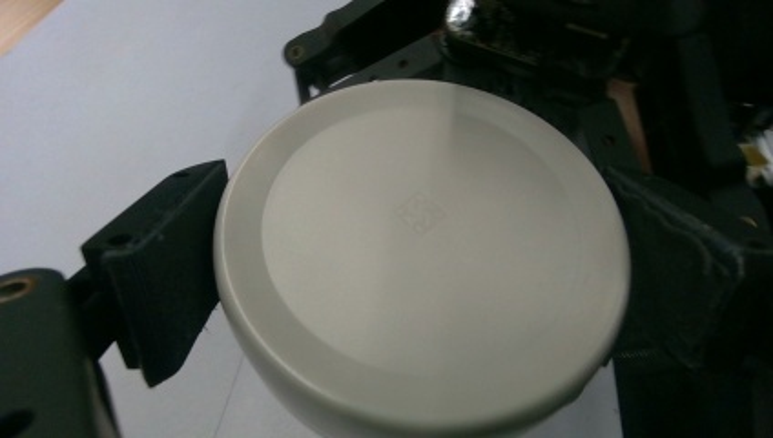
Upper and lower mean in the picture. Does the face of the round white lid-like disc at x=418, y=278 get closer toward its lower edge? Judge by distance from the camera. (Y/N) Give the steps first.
Normal (right, down, forward): x=0.02, y=-0.50, z=-0.87
Result: Y

